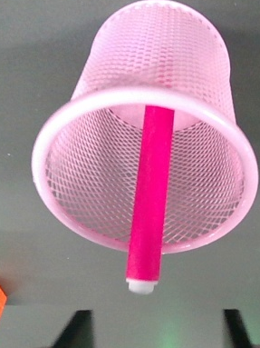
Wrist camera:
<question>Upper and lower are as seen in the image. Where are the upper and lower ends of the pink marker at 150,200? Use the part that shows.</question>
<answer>160,106 and 141,293</answer>
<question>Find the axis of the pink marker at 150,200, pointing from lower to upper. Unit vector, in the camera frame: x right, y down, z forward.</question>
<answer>(0.11, -0.98, 0.14)</answer>
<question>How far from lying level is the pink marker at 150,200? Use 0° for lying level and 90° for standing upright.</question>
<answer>51 degrees</answer>
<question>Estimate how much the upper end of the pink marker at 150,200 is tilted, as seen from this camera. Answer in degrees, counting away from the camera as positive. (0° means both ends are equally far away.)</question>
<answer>5</answer>
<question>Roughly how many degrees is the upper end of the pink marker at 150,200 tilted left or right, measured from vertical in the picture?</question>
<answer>Right by 6 degrees</answer>
